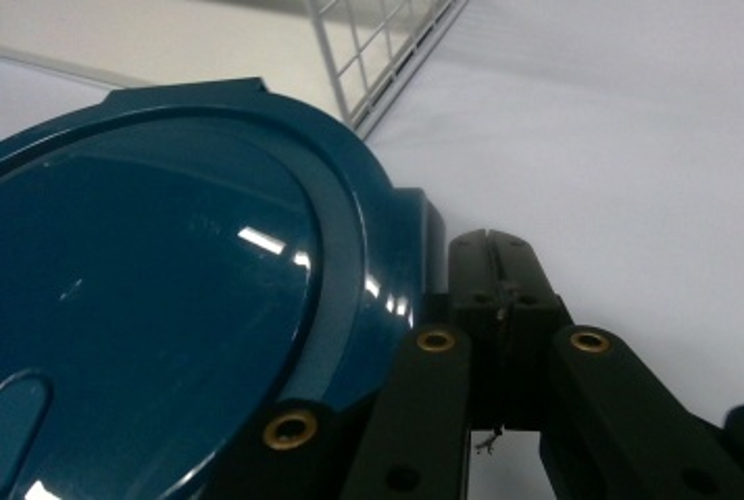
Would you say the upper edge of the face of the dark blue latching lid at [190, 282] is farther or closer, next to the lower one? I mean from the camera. Farther
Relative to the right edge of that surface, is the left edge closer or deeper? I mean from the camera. Deeper
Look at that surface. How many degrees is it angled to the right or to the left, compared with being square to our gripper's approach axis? To the left by 3 degrees
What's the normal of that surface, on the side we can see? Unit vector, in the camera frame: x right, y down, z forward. (-0.17, -0.44, -0.88)
